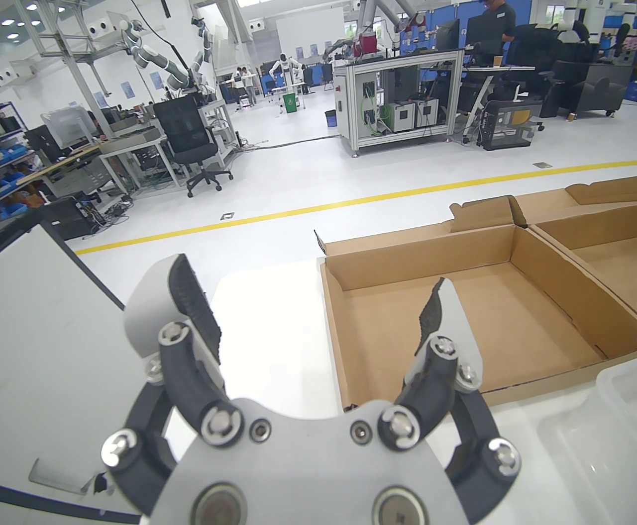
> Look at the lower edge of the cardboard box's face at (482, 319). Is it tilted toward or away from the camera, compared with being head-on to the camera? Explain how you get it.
Normal (right, down, forward): (-0.16, -0.77, -0.62)
Result: Toward.
